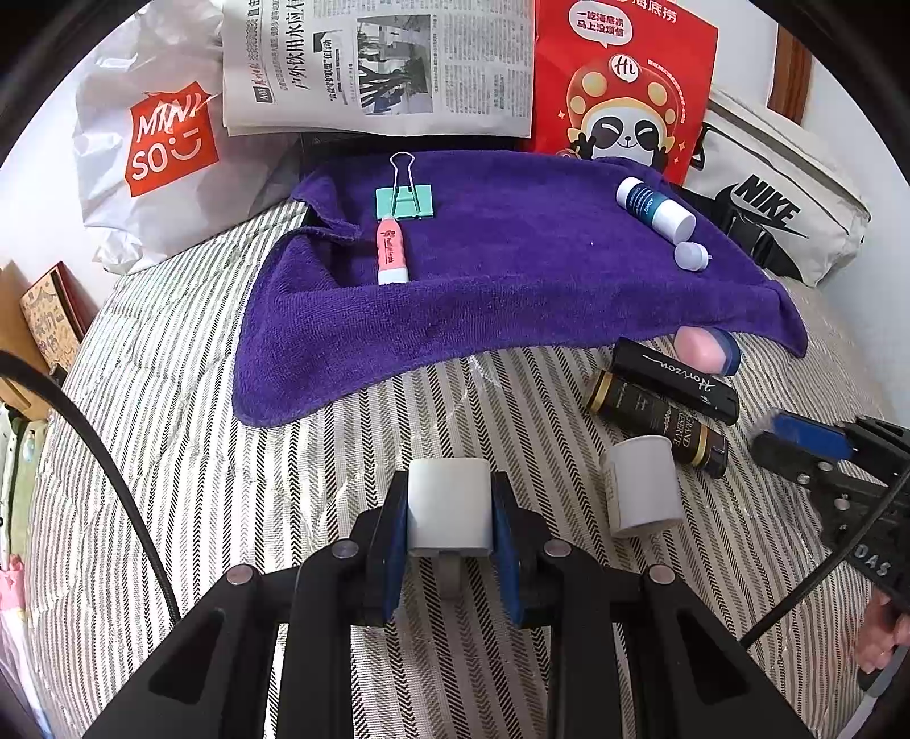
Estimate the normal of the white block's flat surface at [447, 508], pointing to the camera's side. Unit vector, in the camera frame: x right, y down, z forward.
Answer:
[0.02, -0.55, -0.83]
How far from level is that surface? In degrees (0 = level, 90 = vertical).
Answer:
5°
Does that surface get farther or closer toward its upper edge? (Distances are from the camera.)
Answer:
farther
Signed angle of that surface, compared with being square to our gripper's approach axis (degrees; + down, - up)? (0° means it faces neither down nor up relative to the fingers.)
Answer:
-45
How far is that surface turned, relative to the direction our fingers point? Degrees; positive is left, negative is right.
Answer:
1
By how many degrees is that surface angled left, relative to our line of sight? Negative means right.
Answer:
0
